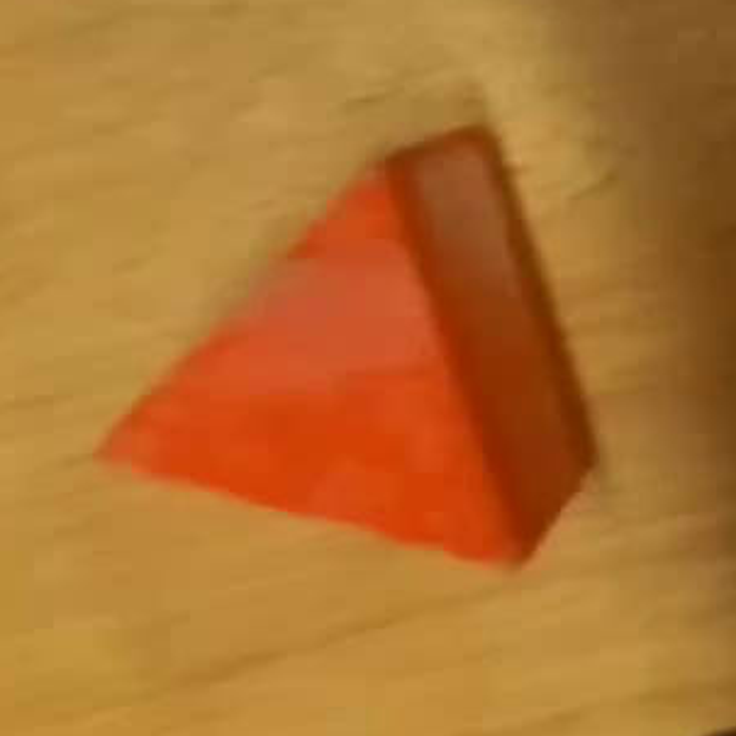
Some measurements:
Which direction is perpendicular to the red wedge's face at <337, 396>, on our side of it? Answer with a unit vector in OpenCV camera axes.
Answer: [-0.32, 0.18, -0.93]
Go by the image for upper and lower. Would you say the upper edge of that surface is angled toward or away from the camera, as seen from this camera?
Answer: Toward.
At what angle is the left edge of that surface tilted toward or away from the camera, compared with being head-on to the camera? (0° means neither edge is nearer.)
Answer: Away by 20°.
